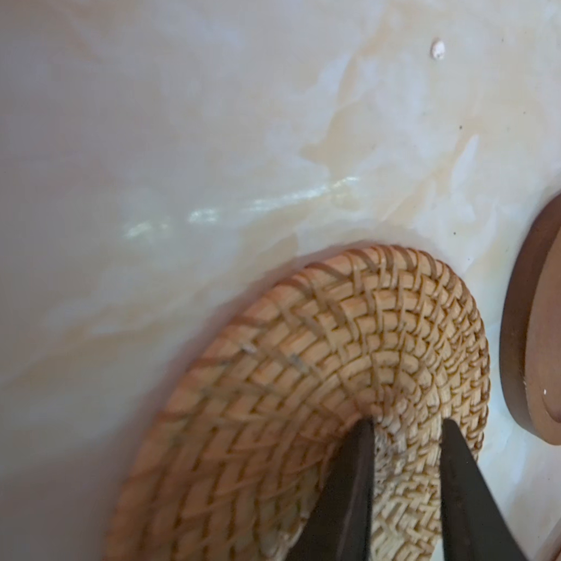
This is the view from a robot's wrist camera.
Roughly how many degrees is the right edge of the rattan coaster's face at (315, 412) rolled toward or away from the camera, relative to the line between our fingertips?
39° away.
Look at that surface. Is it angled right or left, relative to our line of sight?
Right.
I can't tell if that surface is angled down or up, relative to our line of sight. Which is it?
Down.
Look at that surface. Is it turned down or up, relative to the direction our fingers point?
Up.
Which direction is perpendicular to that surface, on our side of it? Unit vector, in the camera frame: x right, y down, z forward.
(0.35, 0.19, -0.92)
